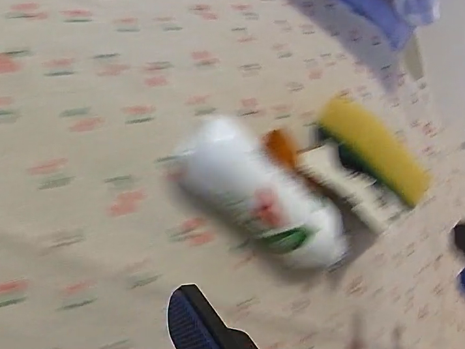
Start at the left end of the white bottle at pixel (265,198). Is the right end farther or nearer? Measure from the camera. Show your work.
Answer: Ends: right (338,263); left (187,137)
Axis, left to right (right, down, forward): [0.76, 0.57, 0.33]
Result: Farther
